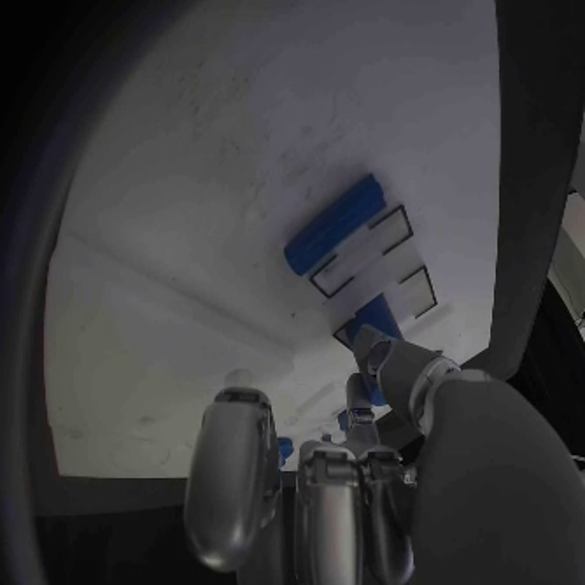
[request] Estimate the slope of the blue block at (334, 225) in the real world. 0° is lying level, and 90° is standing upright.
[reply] 2 deg
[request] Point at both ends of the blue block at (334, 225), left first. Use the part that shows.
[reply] (291, 267) and (381, 187)
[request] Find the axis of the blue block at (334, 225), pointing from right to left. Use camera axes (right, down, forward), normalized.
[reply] (-0.72, 0.61, 0.34)
